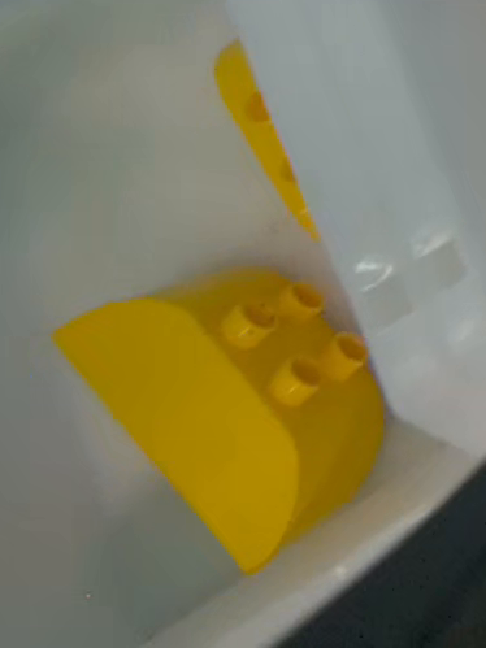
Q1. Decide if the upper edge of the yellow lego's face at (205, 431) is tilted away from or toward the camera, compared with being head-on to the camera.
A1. toward

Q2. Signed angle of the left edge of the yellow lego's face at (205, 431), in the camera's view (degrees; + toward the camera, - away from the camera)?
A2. -31

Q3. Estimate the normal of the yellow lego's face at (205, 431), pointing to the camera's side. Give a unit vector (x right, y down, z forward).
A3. (-0.51, 0.14, -0.85)

